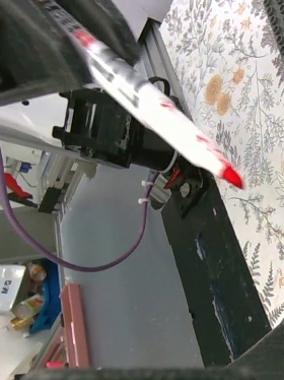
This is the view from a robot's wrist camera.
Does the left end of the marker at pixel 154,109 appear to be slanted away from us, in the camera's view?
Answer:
yes
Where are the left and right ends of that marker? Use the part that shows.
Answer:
38,2 and 240,189
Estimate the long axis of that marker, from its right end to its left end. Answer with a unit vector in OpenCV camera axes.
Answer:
(-0.52, -0.58, 0.62)
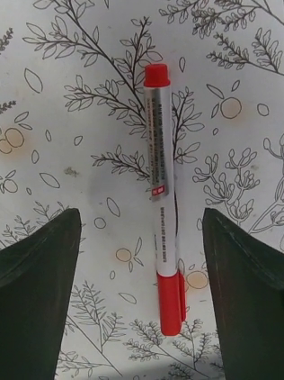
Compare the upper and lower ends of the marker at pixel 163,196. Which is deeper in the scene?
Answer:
lower
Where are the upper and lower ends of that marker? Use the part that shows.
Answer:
154,64 and 173,335
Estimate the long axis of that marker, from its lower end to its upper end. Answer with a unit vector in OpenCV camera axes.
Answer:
(-0.09, -0.87, -0.49)
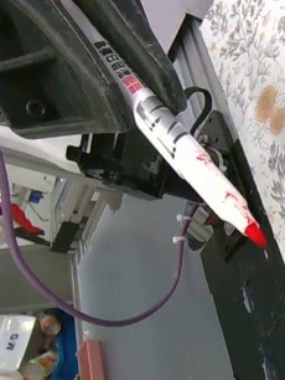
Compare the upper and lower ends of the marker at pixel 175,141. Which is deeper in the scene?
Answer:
upper
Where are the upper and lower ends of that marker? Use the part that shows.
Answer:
63,0 and 261,249
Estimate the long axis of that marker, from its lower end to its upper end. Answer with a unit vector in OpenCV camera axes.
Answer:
(-0.39, -0.61, 0.70)
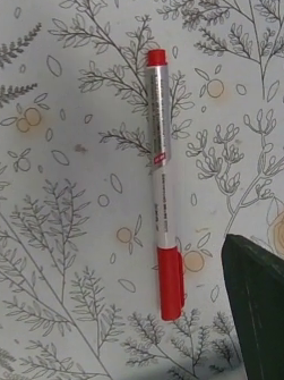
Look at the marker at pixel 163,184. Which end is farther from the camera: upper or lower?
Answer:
lower
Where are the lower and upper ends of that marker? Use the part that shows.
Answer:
172,320 and 154,49
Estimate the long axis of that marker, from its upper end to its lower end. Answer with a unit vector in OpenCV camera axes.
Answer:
(0.08, 0.96, 0.25)
